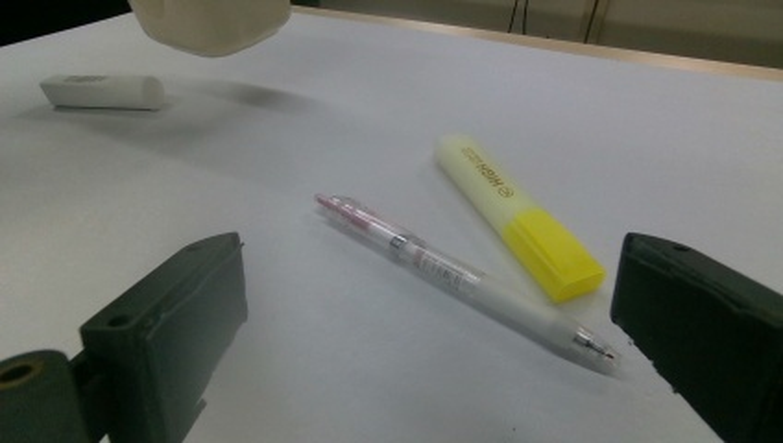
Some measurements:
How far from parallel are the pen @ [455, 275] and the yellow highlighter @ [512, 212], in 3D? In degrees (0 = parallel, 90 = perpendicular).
31 deg
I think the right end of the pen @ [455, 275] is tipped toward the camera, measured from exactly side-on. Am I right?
Yes
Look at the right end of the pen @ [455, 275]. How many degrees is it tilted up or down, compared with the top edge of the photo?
Down by 30 deg
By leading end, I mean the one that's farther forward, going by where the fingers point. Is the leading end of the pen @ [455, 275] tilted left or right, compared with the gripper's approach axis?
Left
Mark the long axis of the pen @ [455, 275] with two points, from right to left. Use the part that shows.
[616, 367] and [317, 195]
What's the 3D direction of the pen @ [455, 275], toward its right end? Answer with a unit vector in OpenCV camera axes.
(0.77, 0.43, -0.47)
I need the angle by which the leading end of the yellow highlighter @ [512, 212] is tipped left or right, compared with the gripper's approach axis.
Left by 21 deg
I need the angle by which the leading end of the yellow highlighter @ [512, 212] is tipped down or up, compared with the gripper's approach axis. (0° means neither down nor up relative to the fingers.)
Up by 23 deg
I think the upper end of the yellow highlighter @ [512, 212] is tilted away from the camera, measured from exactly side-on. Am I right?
Yes
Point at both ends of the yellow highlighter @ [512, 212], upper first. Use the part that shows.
[443, 138] and [587, 294]
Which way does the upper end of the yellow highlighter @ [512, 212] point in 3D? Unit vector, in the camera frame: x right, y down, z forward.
(-0.34, -0.62, 0.71)
